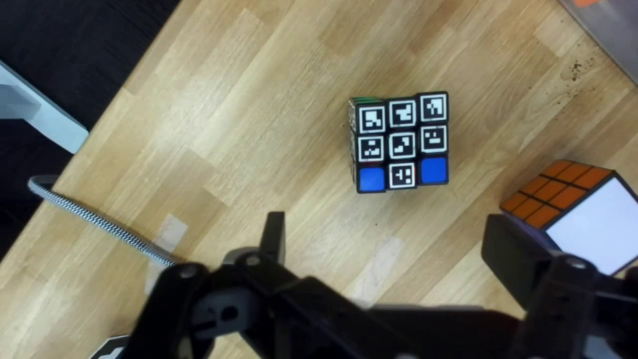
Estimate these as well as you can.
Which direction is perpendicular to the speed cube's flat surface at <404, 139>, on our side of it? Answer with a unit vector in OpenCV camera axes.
(-0.01, 0.17, -0.98)
